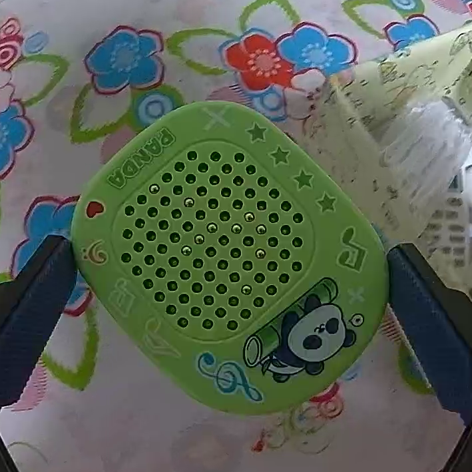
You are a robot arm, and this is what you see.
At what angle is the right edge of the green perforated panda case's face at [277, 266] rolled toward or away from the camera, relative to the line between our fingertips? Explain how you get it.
Normal (right, down, forward): x=0.01, y=-0.05, z=-1.00
Line between the fingertips: x=1.00, y=0.00, z=0.03
Result: 1 degree toward.
